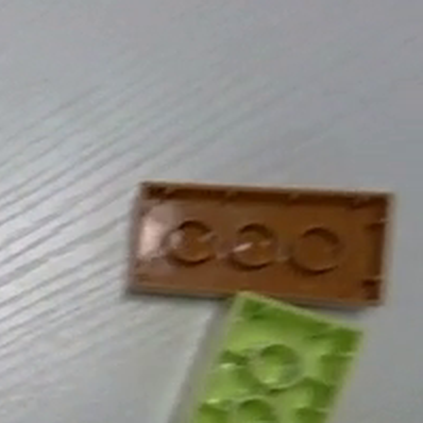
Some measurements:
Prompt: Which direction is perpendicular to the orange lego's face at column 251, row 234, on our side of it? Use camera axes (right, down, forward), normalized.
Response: (0.22, -0.21, -0.95)

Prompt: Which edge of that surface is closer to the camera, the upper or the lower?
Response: Lower

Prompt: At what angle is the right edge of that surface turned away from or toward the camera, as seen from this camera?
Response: Away by 15 degrees

